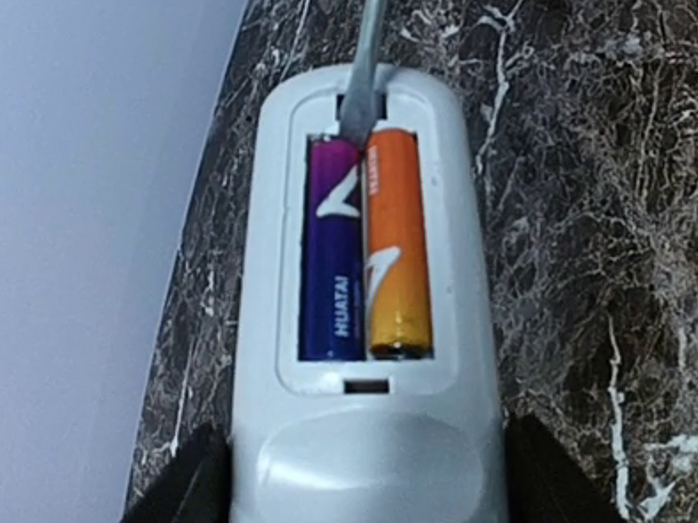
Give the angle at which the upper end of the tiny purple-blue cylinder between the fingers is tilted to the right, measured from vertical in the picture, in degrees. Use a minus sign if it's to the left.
2

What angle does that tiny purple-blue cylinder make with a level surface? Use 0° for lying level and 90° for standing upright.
5 deg

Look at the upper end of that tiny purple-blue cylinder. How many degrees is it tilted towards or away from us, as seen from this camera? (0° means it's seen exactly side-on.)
away from us by 25 deg

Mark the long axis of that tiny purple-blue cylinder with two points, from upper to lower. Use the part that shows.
column 337, row 139 and column 330, row 361

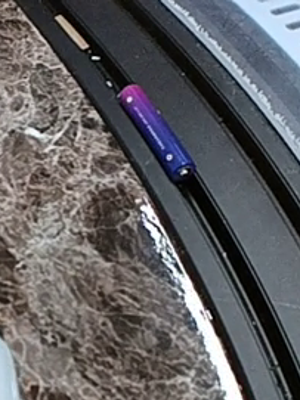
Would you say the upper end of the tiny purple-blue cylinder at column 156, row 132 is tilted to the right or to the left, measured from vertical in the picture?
to the left

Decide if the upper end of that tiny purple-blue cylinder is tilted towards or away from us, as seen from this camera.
away from us

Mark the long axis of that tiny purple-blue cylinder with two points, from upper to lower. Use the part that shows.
column 124, row 88 and column 186, row 178

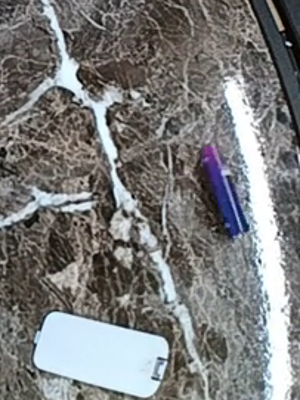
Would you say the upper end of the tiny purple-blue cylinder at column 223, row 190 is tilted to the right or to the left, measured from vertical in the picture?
to the left

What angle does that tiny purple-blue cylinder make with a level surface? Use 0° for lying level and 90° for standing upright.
2 deg

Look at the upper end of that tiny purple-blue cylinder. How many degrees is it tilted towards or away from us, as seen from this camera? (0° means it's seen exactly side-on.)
away from us by 9 deg

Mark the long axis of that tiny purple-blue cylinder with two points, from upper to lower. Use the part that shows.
column 205, row 147 and column 239, row 235

